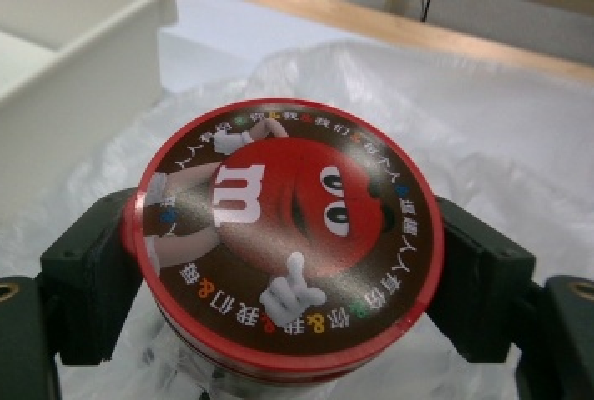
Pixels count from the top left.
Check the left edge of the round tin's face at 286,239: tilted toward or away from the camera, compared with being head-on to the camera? Toward
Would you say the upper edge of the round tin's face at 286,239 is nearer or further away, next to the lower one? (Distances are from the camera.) Further away
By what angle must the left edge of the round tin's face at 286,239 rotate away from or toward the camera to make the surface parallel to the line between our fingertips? Turn it away from the camera by 2 deg
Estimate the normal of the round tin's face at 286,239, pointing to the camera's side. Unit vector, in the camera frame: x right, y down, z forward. (0.15, -0.51, -0.85)
